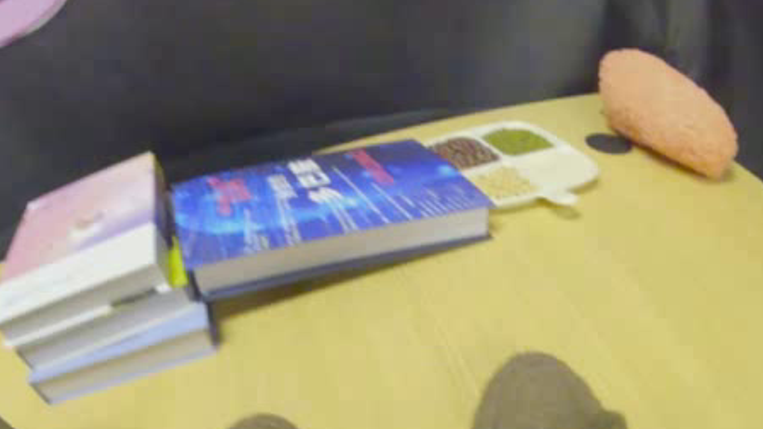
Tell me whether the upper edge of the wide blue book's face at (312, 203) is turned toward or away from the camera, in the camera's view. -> away
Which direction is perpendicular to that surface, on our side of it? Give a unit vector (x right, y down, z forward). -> [-0.06, -0.86, -0.50]
